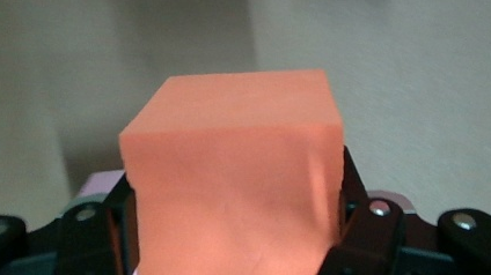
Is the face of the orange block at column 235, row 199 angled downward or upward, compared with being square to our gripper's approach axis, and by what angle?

Up by 2 degrees

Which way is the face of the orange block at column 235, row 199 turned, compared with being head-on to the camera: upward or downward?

Down

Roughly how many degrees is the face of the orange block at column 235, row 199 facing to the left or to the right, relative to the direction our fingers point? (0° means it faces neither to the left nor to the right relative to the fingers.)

Left by 2 degrees

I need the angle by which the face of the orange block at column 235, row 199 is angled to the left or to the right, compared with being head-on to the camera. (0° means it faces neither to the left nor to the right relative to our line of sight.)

Left by 7 degrees

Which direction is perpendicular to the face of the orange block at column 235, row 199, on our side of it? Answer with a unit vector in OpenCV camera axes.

[-0.08, 0.37, -0.92]

